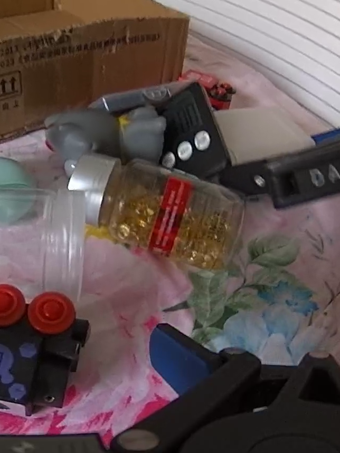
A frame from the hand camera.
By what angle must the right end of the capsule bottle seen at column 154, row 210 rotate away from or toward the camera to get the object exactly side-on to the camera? Turn it away from the camera by 4°
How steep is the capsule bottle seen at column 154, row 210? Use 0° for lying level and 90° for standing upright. 2°
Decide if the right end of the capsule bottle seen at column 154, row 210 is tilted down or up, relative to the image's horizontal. Down
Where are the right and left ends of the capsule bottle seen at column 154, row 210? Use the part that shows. column 239, row 239 and column 68, row 183
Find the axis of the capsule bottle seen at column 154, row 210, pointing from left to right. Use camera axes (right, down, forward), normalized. [0.95, 0.31, -0.02]
